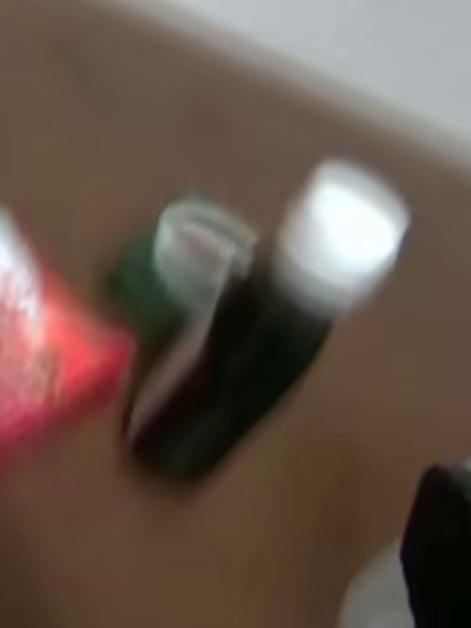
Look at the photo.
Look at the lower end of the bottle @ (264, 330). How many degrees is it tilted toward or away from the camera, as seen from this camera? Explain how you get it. Ends: lower (146, 470); upper (386, 184)
Axis, upper to lower (right, down, forward): [-0.56, 0.71, 0.43]
Result: 26 degrees away
